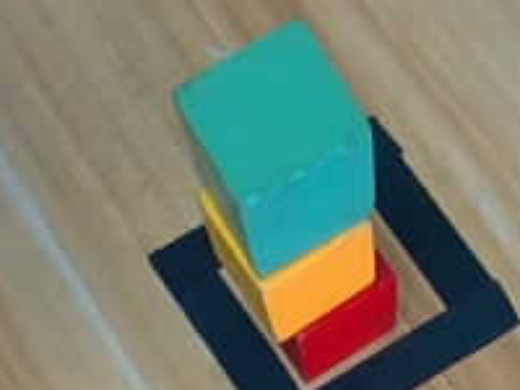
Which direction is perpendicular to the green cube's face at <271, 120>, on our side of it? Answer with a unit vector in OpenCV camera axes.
(-0.13, -0.47, -0.87)
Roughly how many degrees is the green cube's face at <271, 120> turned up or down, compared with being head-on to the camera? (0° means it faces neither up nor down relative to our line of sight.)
32 degrees up.
